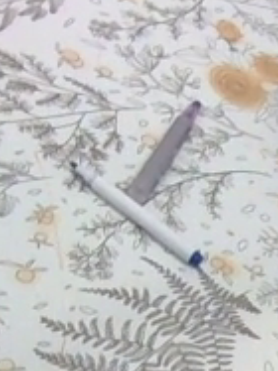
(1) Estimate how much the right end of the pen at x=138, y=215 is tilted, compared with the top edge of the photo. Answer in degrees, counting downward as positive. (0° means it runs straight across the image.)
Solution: 38
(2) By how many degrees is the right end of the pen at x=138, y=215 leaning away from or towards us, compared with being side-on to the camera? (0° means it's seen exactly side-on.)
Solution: Towards us by 17 degrees
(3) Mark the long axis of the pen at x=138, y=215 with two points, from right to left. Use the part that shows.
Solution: x=200, y=264 and x=71, y=162
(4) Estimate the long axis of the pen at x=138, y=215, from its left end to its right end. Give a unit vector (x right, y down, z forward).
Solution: [0.74, 0.59, -0.31]
